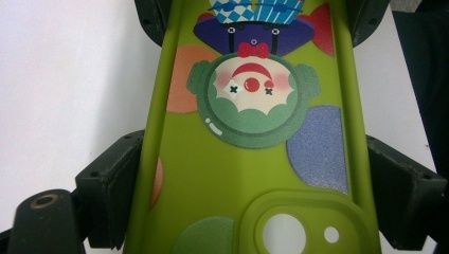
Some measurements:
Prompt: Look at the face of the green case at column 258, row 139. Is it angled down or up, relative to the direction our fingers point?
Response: up

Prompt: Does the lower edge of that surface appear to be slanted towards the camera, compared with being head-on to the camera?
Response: yes

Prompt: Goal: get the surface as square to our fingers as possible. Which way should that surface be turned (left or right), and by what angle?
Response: turn it right by 5°

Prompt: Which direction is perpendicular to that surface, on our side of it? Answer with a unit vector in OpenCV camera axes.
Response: x=-0.07, y=-0.32, z=-0.94

